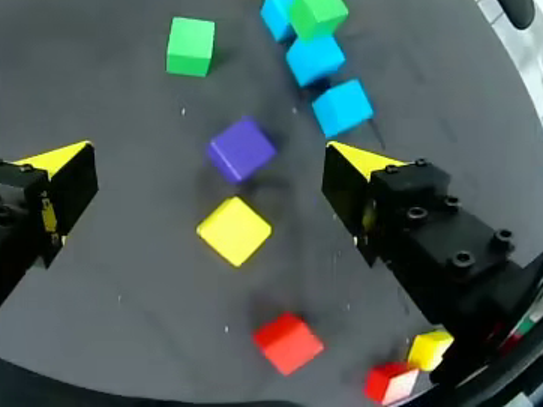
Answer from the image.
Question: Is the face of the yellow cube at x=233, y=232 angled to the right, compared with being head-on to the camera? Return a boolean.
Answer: True

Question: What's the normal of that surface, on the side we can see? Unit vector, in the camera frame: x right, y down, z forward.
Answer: (0.29, -0.03, -0.96)

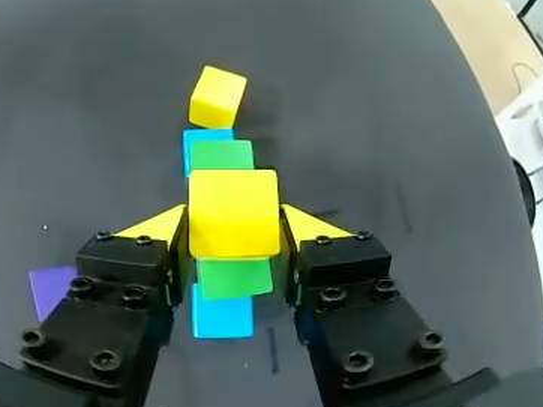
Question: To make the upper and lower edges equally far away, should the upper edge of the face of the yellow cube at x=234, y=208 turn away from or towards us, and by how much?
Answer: Turn it 18 degrees towards us.

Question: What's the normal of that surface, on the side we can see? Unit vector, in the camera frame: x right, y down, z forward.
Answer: (0.10, -0.32, -0.94)

